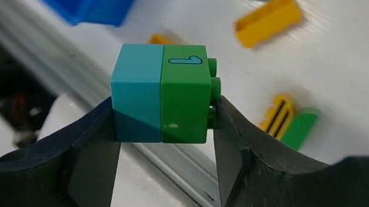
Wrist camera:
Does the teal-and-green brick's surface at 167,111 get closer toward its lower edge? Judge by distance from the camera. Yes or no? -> No.
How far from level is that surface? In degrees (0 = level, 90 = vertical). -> 36°.
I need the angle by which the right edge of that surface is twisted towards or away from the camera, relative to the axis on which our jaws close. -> 1° towards the camera.
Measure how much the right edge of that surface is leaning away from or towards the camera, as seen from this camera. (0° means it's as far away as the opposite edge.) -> 4° towards the camera.
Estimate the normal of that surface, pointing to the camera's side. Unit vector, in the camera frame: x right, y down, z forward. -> x=-0.01, y=0.58, z=-0.81
